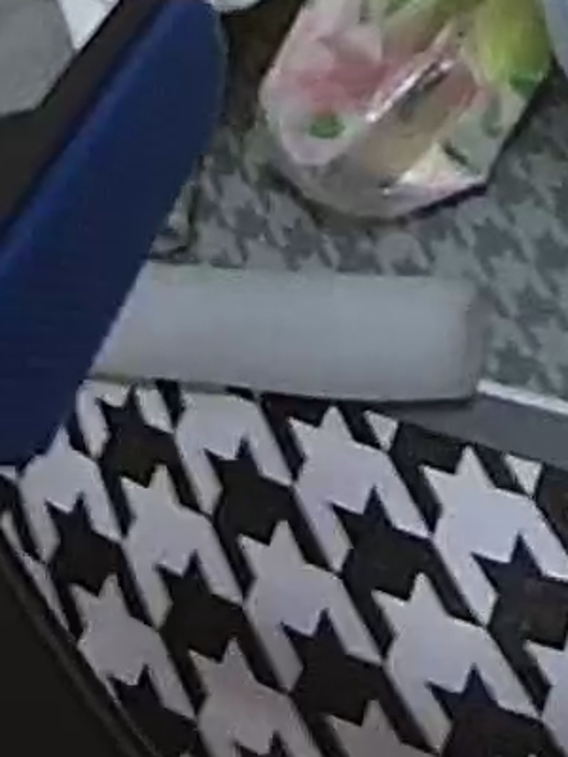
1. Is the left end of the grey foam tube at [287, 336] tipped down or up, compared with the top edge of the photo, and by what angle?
up by 4 deg
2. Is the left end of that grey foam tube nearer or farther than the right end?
farther
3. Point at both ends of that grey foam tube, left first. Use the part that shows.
[91, 316] and [485, 342]
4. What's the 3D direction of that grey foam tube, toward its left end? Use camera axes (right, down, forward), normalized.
(-0.90, -0.03, 0.43)
